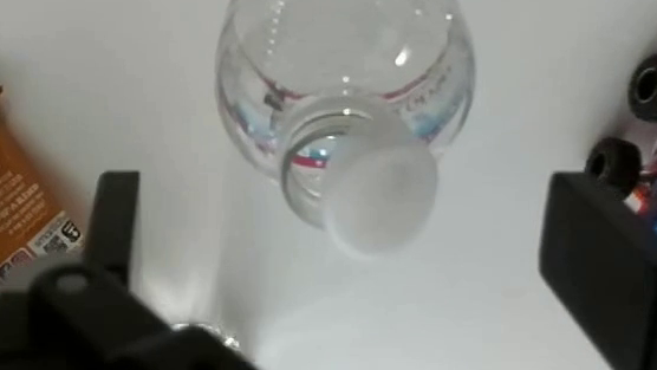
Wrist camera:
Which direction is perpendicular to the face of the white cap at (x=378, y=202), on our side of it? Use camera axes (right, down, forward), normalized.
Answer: [0.19, 0.37, -0.91]
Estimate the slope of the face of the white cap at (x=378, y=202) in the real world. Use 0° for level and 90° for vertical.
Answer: 15 degrees.
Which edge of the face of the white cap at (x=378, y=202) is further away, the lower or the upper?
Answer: The lower edge.
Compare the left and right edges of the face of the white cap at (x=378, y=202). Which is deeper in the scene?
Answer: The right edge.
